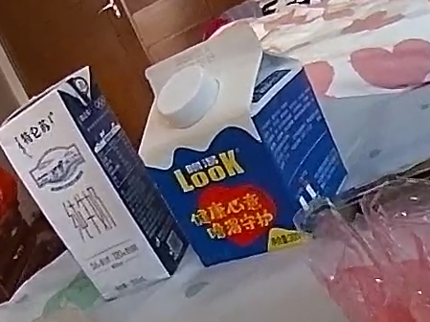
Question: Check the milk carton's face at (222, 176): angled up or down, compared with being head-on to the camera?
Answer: down

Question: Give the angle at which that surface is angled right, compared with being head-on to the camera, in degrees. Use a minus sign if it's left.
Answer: -27

